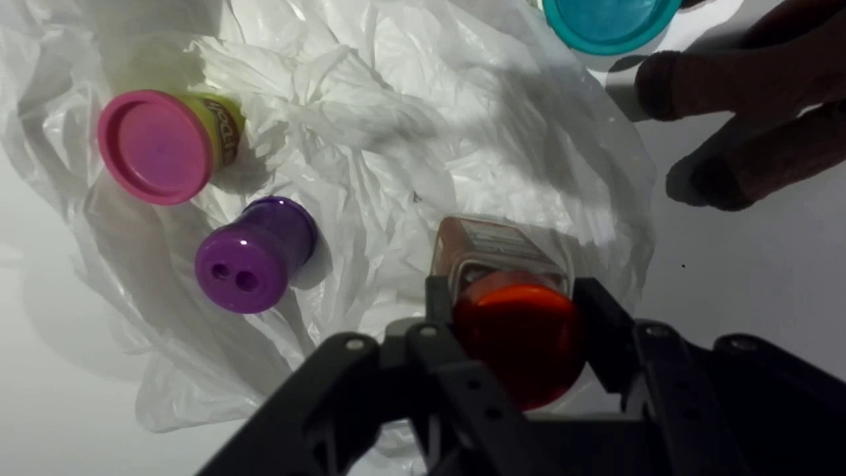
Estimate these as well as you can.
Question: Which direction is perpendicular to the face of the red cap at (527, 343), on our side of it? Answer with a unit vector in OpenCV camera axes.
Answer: (0.07, 0.14, -0.99)

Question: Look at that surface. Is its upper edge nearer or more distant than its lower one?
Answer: nearer

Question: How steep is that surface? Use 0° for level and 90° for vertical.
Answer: 14 deg

